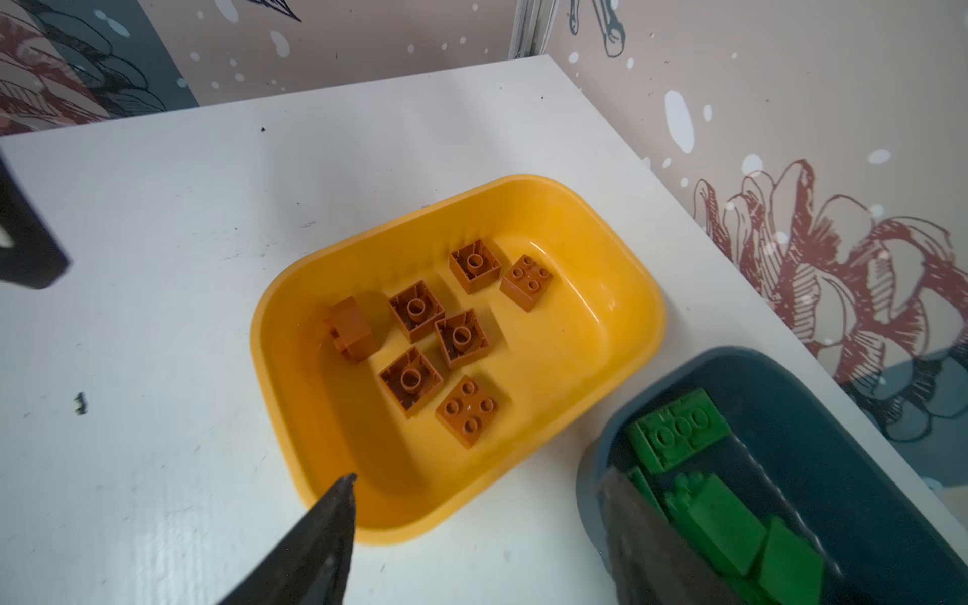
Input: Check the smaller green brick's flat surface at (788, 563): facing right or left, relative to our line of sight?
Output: right
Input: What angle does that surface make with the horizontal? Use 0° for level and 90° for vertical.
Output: 1°
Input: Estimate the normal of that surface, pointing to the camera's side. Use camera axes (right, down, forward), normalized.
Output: [0.13, -0.49, -0.86]
